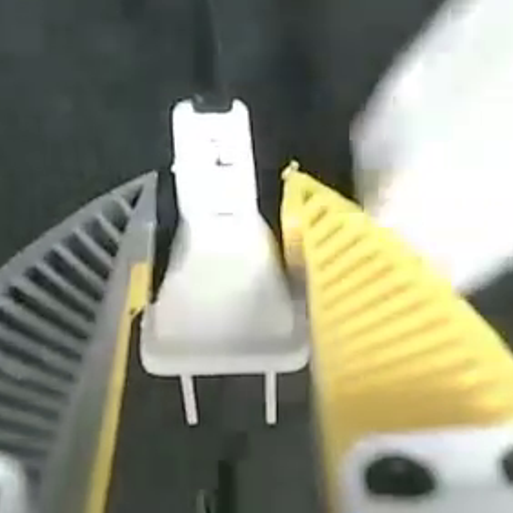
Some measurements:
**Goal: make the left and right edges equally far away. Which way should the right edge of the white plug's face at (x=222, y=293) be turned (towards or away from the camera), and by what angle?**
turn it 8 deg away from the camera

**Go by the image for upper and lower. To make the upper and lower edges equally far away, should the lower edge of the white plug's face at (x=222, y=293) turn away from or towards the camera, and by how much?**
turn it 4 deg away from the camera

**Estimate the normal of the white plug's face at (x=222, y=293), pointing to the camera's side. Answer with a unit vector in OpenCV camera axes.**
x=-0.10, y=-0.12, z=-0.99

